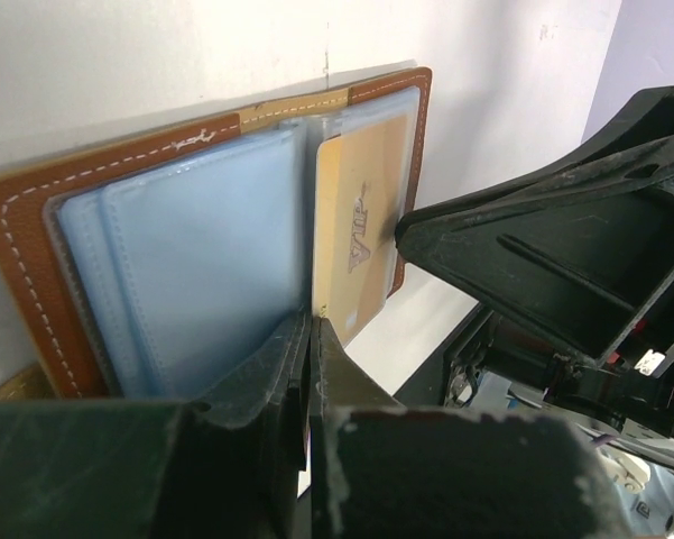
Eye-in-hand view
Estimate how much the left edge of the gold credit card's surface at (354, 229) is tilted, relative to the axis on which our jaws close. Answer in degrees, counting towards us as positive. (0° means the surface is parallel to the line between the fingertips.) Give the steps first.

Normal (right, down, forward): x=0.82, y=0.36, z=-0.45
Line between the fingertips: x=1.00, y=0.01, z=0.02
Result: 54

